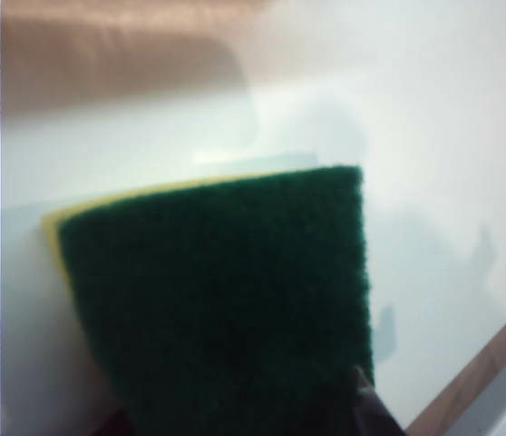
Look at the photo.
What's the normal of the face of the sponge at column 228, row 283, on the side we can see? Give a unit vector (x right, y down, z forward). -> [0.51, -0.01, -0.86]
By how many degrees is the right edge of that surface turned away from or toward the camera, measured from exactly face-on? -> 28° away from the camera.
